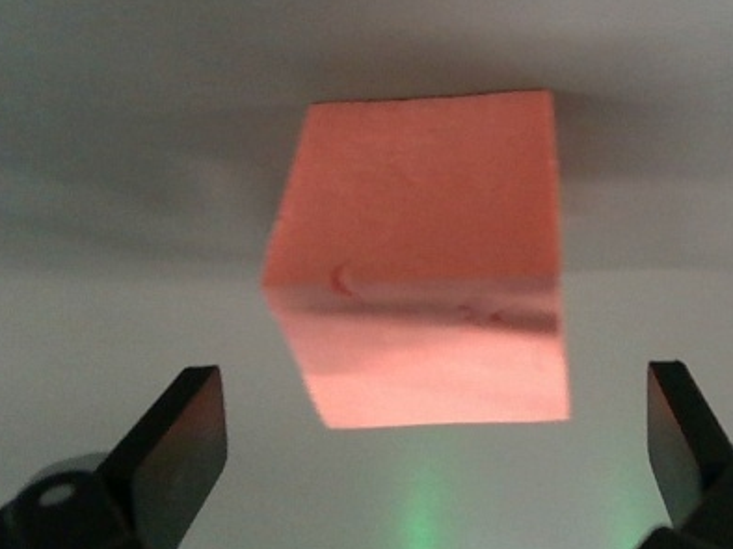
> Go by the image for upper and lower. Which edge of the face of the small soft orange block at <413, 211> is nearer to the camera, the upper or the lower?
the lower edge
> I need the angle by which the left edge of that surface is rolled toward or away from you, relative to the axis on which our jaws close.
away from me by 5°
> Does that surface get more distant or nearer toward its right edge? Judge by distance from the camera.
nearer
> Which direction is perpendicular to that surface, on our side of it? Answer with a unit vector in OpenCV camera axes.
[-0.20, -0.65, -0.73]
